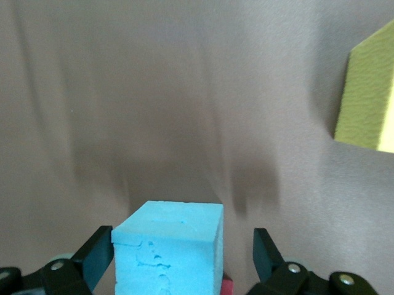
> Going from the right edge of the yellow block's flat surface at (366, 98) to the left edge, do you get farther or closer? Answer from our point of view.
Farther.
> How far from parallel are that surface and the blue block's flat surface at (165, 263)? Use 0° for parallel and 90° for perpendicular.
89°.
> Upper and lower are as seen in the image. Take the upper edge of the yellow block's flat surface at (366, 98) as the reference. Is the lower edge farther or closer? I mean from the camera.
Closer.
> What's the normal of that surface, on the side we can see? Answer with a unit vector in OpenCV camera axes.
(-0.97, -0.13, 0.22)
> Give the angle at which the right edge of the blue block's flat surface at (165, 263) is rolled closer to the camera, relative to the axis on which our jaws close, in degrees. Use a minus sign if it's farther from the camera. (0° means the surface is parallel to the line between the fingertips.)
12
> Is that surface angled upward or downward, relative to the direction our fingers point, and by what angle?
1° down.
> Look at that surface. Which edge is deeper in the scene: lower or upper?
Lower.
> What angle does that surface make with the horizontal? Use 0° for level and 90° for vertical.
1°.
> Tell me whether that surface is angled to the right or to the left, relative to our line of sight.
Left.
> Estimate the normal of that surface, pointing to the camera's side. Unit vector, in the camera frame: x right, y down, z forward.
(-0.21, 0.09, -0.97)
